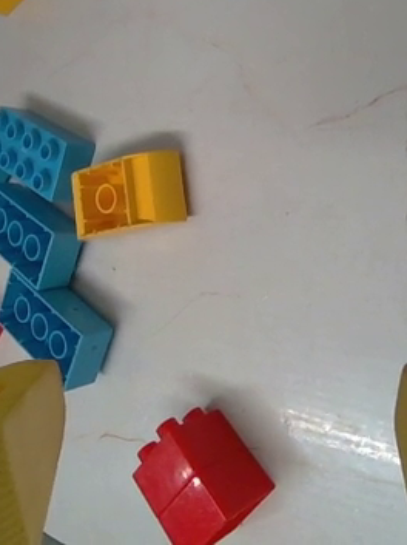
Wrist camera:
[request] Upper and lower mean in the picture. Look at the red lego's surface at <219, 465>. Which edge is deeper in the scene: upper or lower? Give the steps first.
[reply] Normal (right, down, forward): (0.48, -0.69, -0.54)
Result: upper
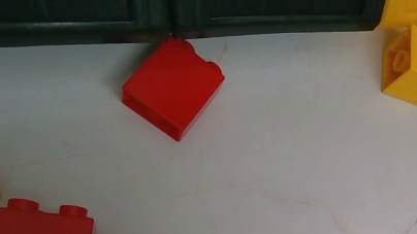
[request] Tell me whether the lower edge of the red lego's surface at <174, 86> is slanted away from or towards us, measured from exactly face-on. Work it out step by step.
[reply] Normal (right, down, forward): (0.22, -0.39, -0.90)
Result: towards
